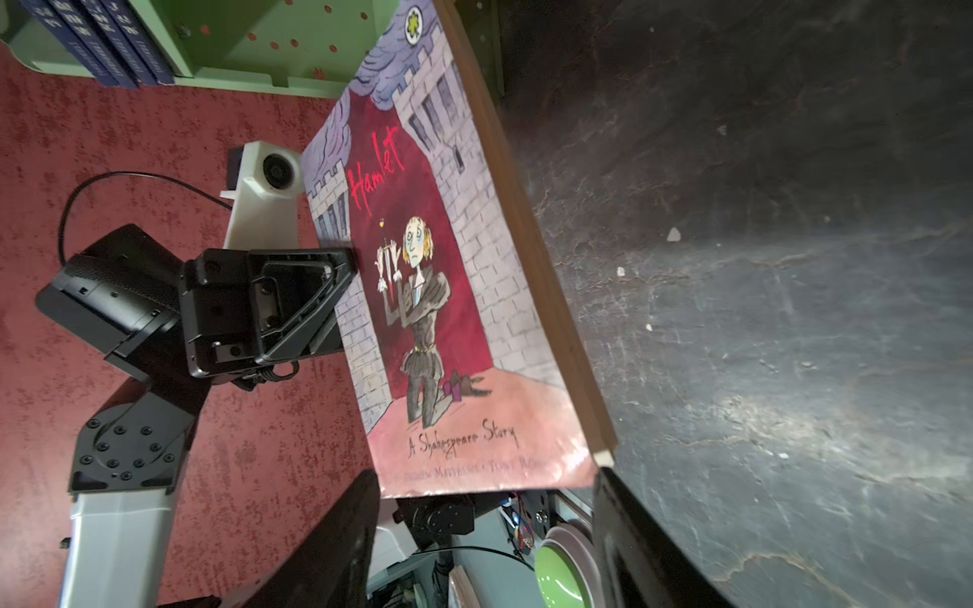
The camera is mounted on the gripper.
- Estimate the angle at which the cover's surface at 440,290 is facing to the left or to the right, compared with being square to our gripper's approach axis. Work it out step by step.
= Normal (right, down, forward): [-0.60, 0.10, -0.80]
Fingers: [-0.03, -0.47, 0.88]
Result: 40 degrees left
